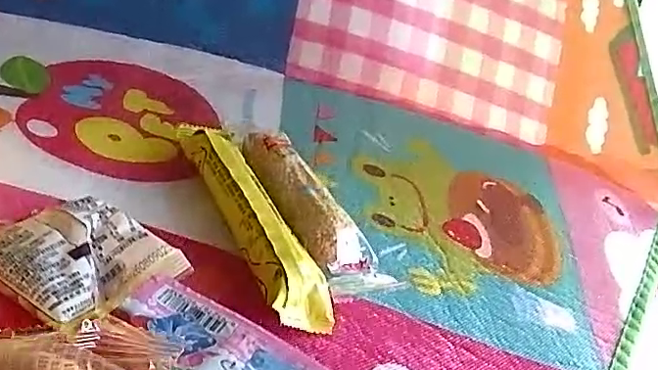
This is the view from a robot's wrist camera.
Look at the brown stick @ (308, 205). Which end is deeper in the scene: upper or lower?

The upper end

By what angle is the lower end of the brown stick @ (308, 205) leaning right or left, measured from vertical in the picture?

36° right

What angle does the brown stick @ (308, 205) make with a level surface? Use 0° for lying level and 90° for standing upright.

1°

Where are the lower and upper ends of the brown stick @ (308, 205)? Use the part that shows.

(362, 282) and (250, 130)

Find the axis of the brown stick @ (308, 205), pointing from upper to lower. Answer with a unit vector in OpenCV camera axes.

x=0.49, y=0.59, z=-0.64

